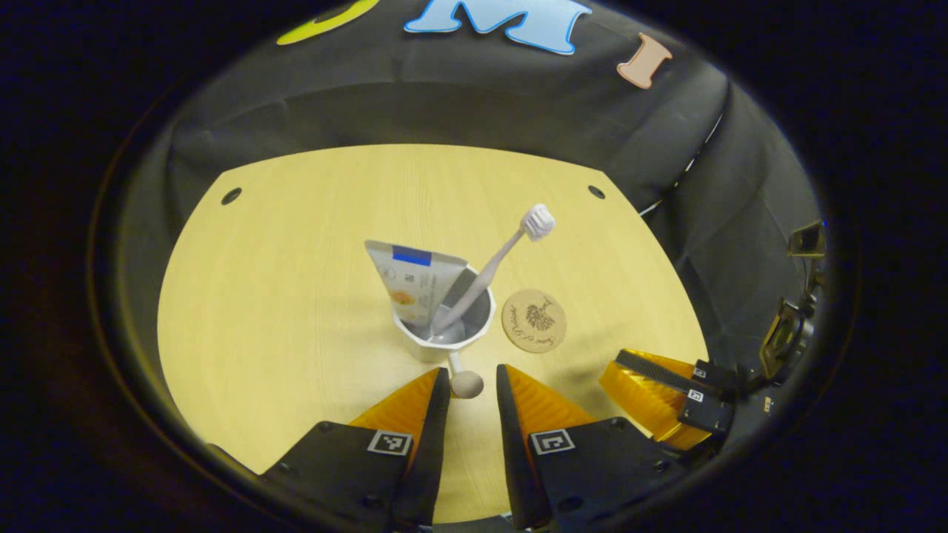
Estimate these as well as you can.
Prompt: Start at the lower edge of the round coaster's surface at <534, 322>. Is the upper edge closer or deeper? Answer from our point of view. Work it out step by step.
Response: Normal (right, down, forward): (0.23, -0.55, -0.81)
Result: Deeper

